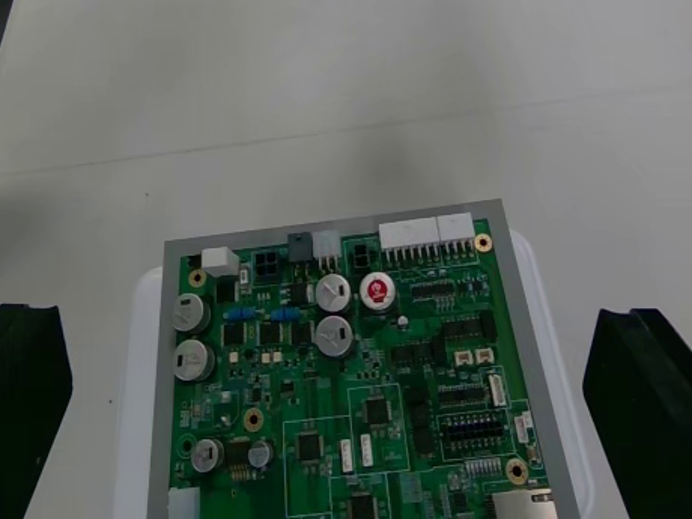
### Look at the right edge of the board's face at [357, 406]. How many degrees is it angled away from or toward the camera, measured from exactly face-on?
5 degrees toward

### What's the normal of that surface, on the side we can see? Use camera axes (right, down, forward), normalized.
(-0.11, -0.18, -0.98)

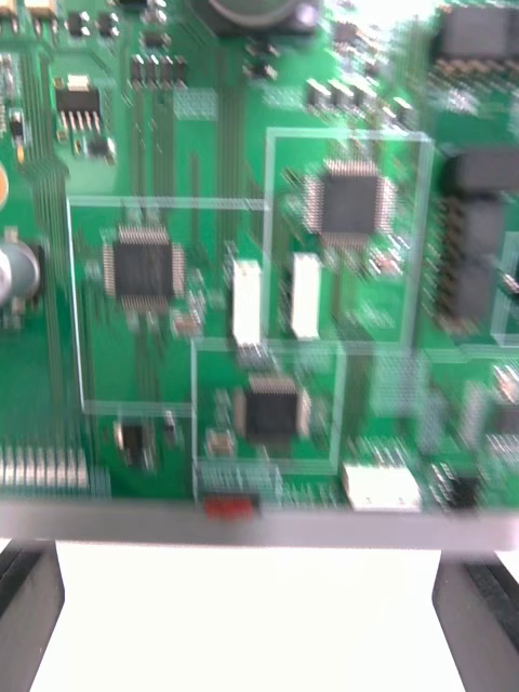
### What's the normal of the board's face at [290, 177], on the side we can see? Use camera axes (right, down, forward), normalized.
(0.00, 0.23, -0.97)

